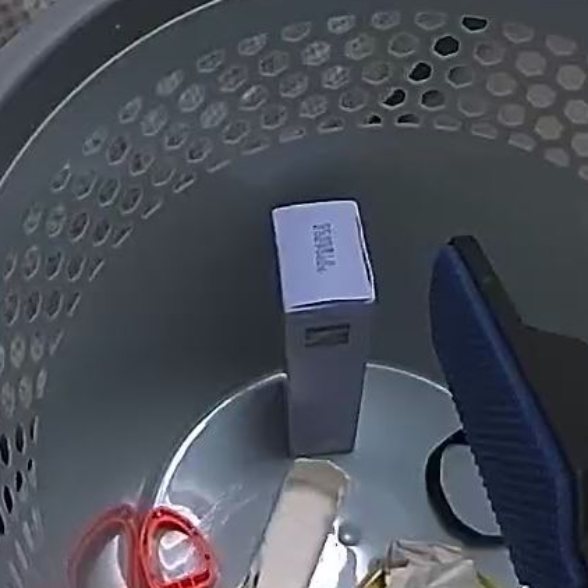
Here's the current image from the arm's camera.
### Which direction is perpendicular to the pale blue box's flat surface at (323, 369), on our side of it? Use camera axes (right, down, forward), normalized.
[0.10, 0.85, -0.52]

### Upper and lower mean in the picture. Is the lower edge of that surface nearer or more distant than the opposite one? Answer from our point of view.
More distant.

